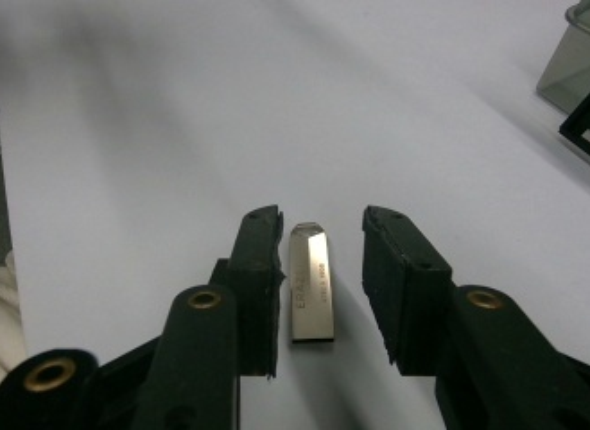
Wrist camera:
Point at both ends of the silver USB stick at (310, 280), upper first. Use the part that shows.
(307, 222) and (313, 340)

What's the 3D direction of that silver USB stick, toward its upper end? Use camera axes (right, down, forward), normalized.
x=-0.02, y=-0.84, z=0.55

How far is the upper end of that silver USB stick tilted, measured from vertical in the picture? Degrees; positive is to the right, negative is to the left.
-3

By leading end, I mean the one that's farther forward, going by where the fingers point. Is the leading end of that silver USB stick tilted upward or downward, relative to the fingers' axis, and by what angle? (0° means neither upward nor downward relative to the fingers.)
39 degrees up

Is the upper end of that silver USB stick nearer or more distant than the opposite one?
more distant

